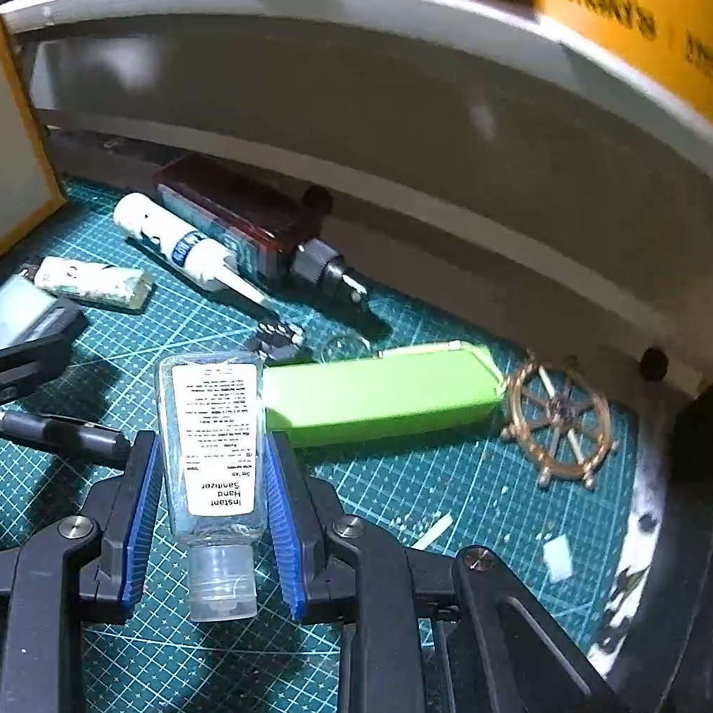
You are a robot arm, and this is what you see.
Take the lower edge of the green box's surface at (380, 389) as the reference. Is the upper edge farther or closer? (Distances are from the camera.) Farther.
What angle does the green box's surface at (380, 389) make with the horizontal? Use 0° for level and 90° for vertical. 4°.
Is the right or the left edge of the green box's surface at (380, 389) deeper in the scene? The right edge.
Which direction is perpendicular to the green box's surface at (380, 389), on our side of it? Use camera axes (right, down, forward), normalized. (0.15, -0.49, -0.86)
